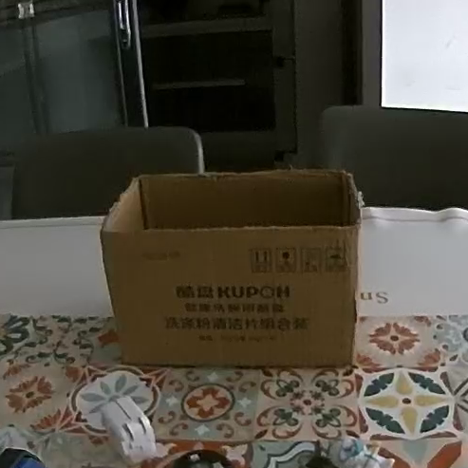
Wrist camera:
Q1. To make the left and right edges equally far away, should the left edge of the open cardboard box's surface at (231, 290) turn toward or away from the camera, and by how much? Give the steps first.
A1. Normal (right, down, forward): (-0.10, 0.44, -0.89)
Result: Turn it 7 degrees toward the camera.

